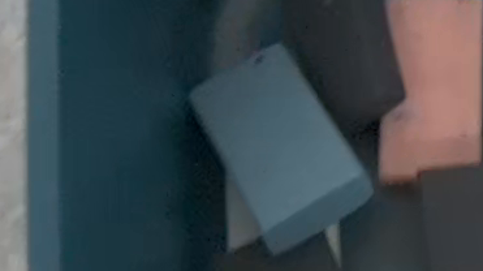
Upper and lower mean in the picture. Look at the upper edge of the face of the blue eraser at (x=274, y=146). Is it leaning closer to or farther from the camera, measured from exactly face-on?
Farther.
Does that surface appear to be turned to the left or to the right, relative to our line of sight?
Left.
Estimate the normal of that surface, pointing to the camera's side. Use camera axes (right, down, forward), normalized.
(-0.33, -0.55, -0.77)
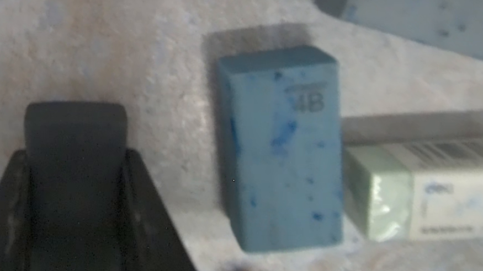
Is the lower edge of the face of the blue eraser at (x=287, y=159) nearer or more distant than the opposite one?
More distant.
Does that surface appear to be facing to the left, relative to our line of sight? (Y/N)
N
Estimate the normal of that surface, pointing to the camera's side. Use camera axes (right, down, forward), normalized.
(0.33, 0.53, -0.78)
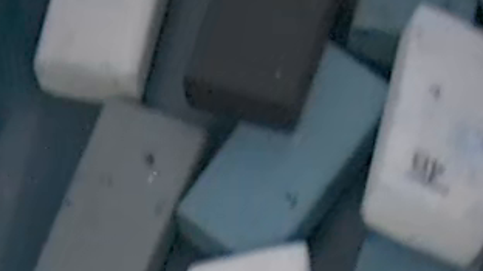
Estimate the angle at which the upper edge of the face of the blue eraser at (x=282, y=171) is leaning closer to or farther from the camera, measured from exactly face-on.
Farther by 31 degrees.
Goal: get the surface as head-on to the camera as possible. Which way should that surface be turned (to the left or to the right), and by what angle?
Turn it right by 3 degrees.
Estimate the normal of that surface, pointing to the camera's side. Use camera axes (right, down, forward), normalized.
(-0.08, -0.54, -0.84)
